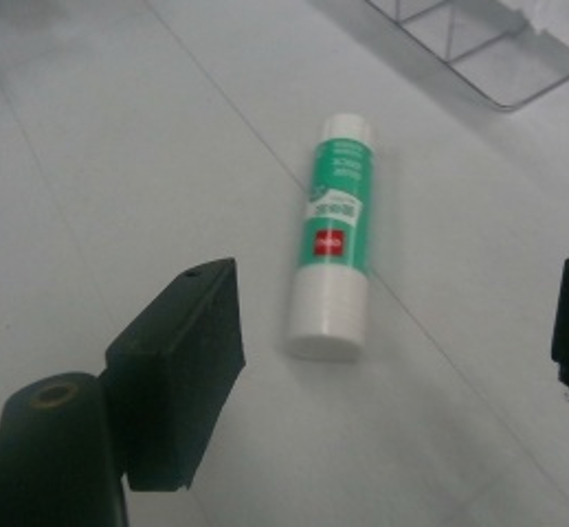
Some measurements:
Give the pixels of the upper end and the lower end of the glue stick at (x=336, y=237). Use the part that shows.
(x=348, y=114) and (x=324, y=358)

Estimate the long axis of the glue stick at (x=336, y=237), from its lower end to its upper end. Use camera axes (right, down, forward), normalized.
(0.14, -0.87, 0.47)

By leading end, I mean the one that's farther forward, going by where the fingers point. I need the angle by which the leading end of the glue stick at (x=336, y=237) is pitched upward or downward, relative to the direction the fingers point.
Up by 43°.

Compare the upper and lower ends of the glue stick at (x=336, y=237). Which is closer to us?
Lower.

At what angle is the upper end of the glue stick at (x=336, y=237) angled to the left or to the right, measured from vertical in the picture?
Right by 6°.

